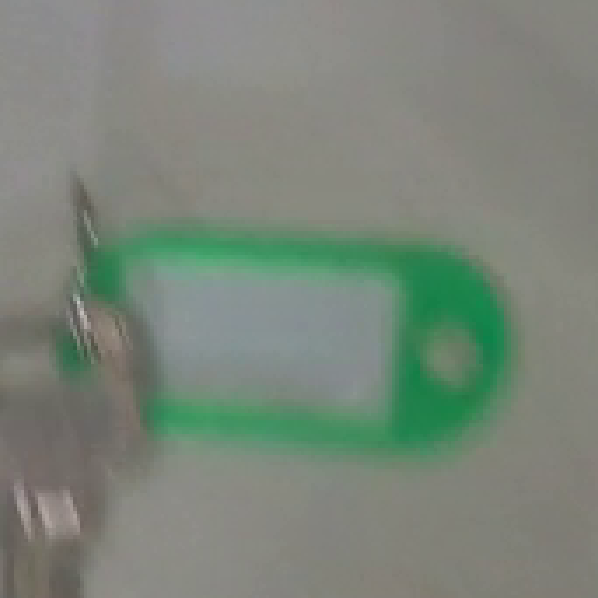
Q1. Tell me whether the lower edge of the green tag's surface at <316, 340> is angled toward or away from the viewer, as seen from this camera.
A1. toward

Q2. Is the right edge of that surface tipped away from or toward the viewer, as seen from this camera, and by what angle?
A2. 8° toward

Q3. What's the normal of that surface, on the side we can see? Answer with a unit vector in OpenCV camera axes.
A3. [-0.15, -0.29, -0.95]

